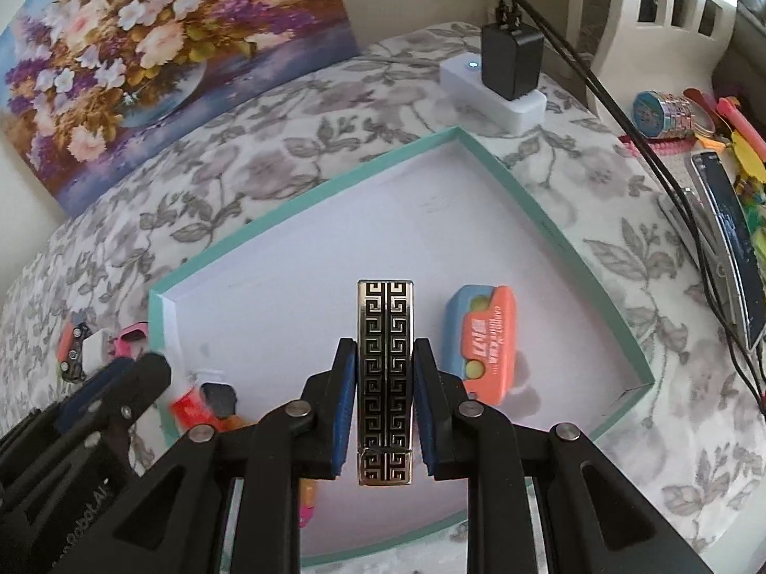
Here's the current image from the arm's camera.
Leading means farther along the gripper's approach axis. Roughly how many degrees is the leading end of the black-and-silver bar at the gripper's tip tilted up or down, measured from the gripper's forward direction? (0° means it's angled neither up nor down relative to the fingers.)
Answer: 63 deg up
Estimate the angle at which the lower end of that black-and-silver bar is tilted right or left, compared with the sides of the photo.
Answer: 1 deg left
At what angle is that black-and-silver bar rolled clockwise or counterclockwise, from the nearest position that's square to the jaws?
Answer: 1 deg clockwise
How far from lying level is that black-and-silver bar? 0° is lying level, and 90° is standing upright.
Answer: 15 deg
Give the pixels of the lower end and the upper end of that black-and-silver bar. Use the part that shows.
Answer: (383, 485) and (388, 280)
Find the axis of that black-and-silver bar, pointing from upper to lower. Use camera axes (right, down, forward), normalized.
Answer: x=-0.02, y=0.99, z=-0.14
